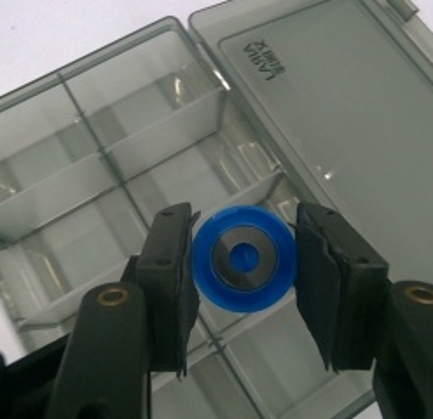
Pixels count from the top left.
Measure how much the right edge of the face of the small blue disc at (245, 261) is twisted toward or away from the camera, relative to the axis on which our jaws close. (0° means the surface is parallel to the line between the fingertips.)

1° away from the camera

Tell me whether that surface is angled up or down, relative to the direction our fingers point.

up

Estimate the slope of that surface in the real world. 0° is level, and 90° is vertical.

13°

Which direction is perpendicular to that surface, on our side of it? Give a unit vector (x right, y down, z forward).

x=0.05, y=-0.03, z=-1.00

